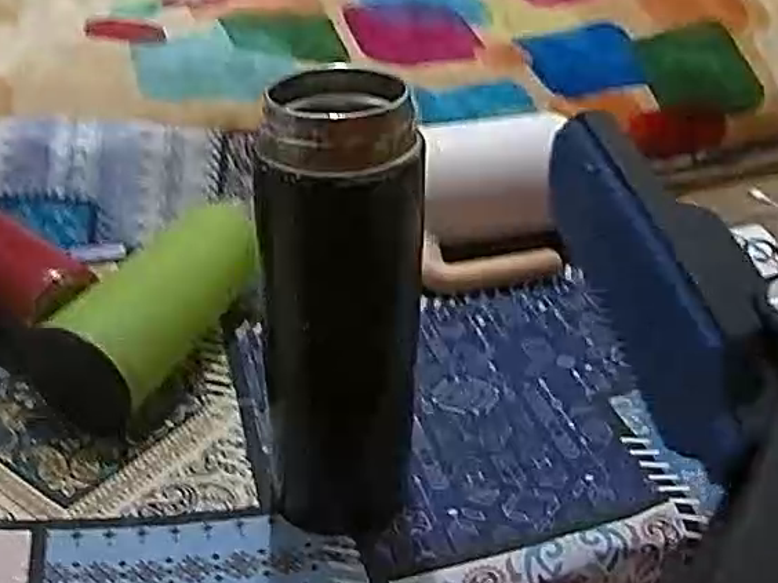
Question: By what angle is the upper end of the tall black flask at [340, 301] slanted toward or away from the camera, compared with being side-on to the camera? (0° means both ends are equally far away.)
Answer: 36° toward the camera

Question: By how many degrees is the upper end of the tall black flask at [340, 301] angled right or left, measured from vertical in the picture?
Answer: 0°

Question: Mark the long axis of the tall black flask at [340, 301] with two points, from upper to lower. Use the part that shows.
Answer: [337, 66] and [337, 533]

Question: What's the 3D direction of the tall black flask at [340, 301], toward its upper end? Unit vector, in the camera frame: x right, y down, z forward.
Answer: x=0.01, y=-0.85, z=-0.53

